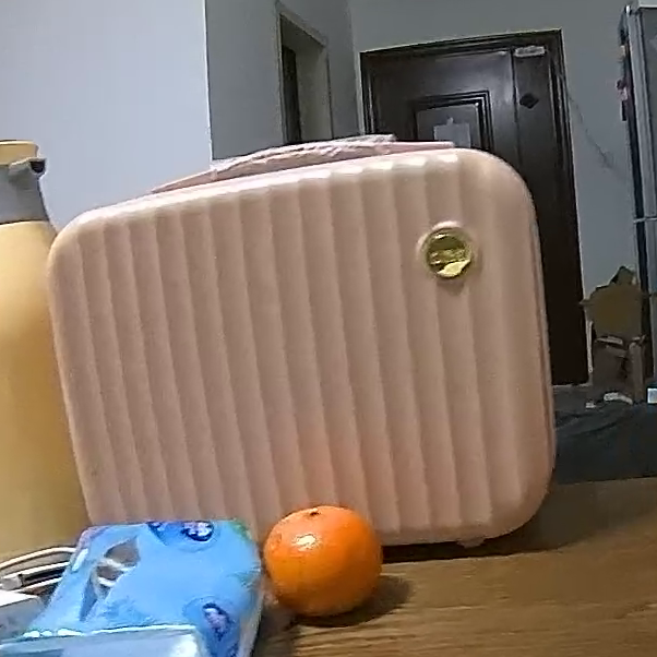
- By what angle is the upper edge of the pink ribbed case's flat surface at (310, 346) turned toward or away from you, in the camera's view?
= 8 degrees toward me.
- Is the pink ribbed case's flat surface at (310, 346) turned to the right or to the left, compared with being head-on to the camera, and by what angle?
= 14 degrees to the left.
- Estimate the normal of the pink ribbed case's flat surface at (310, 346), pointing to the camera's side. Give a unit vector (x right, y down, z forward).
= x=-0.22, y=0.11, z=-0.97
